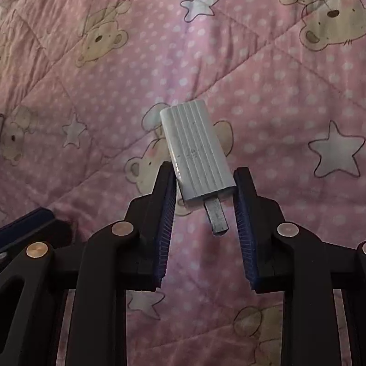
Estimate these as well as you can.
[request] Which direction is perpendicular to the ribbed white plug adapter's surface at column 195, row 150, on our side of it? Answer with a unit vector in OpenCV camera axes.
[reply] x=-0.12, y=-0.28, z=-0.95
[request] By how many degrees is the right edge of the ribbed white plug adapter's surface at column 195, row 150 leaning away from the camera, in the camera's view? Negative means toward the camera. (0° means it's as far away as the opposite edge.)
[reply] -5
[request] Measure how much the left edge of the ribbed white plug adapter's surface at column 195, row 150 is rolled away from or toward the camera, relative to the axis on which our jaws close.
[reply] away from the camera by 4 degrees
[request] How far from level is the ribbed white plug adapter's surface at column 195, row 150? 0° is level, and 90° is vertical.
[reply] 23 degrees
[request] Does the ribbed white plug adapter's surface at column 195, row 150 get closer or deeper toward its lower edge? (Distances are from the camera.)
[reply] closer
